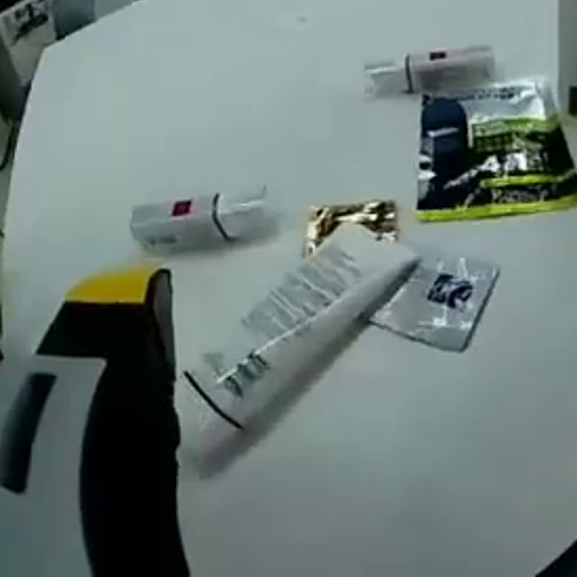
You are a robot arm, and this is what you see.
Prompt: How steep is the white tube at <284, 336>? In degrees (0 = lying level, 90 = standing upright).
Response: 5 degrees

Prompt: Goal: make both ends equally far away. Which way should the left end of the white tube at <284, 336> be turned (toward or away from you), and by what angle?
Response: Turn it 12 degrees away from me

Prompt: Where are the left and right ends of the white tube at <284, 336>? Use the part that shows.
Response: <178, 433> and <389, 231>

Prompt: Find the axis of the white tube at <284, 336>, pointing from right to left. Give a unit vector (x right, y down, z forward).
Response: [-0.70, 0.66, -0.26]

